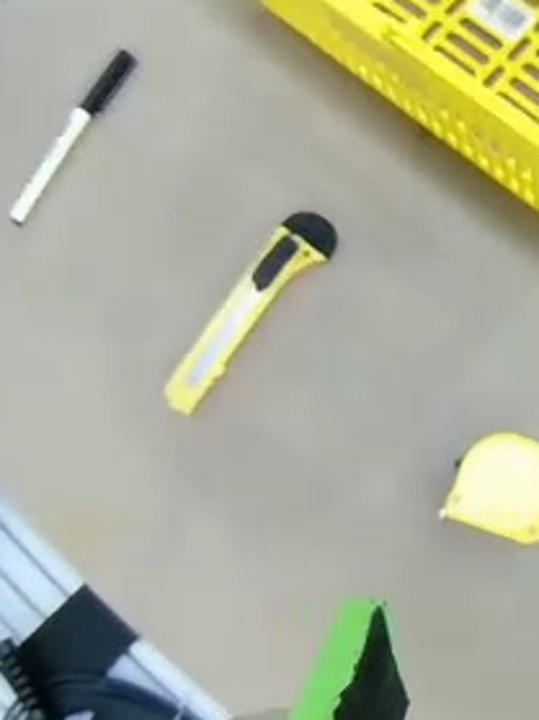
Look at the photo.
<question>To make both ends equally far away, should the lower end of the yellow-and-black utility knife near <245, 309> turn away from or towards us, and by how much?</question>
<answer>turn it towards us by 2°</answer>
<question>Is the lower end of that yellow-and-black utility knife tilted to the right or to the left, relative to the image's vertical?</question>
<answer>to the left</answer>
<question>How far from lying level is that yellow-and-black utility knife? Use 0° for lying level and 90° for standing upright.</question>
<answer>3°</answer>
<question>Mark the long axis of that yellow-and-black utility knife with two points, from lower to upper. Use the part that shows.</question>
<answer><173, 406> and <319, 214></answer>
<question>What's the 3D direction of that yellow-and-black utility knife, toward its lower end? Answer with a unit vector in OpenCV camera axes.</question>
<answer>x=-0.61, y=0.79, z=0.06</answer>
